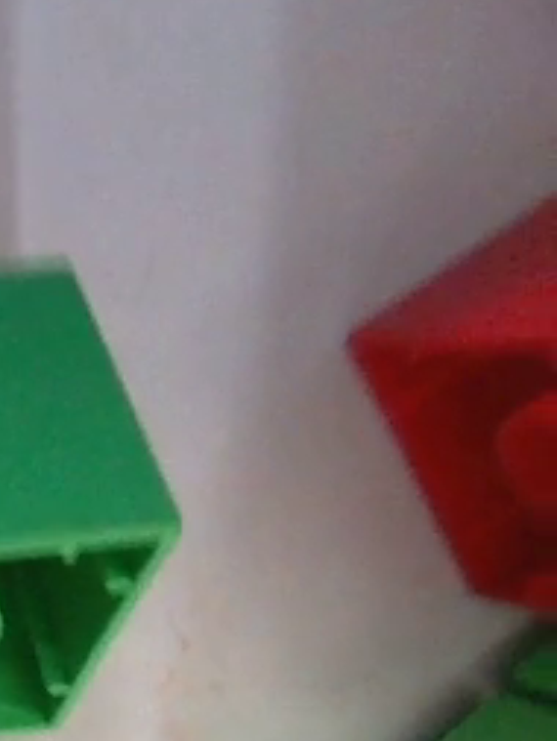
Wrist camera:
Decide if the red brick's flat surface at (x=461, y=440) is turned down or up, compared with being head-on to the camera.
down

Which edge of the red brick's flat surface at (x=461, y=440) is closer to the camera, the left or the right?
right

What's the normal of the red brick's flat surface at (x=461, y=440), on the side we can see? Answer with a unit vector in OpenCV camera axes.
[-0.61, 0.56, -0.56]

